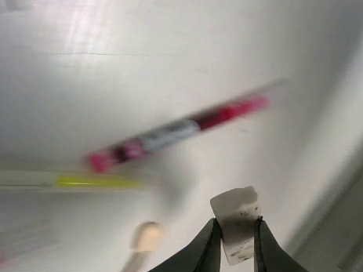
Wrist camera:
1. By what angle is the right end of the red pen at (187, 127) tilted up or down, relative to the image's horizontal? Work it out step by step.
Ends: right (279, 93); left (90, 165)
Result: up by 21 deg
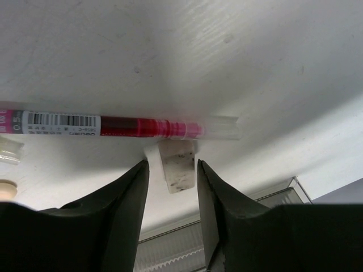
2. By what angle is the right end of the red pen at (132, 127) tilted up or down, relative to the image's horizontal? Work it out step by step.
Ends: right (240, 131); left (0, 122)
Result: down by 2 deg
